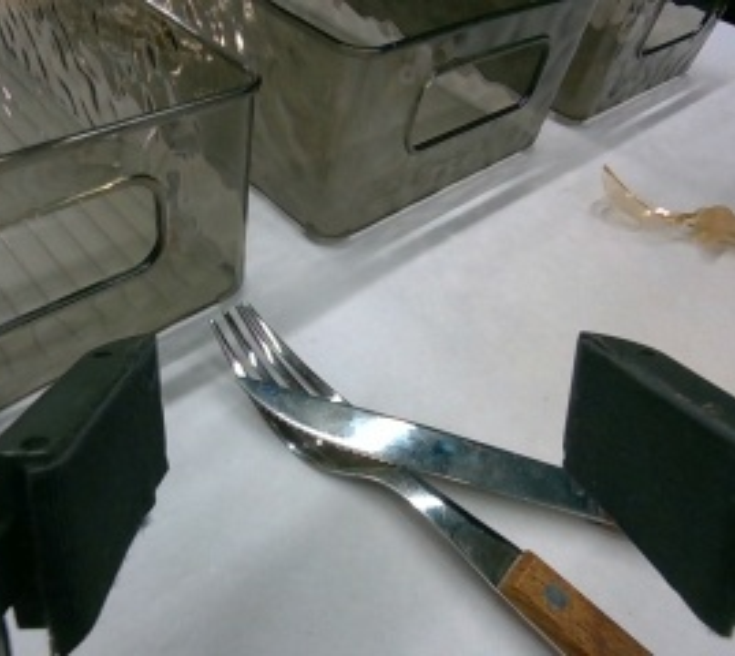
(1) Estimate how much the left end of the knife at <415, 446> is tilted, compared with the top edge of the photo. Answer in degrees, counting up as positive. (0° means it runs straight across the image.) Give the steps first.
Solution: Ends: left <238, 391>; right <616, 509>
Result: 17
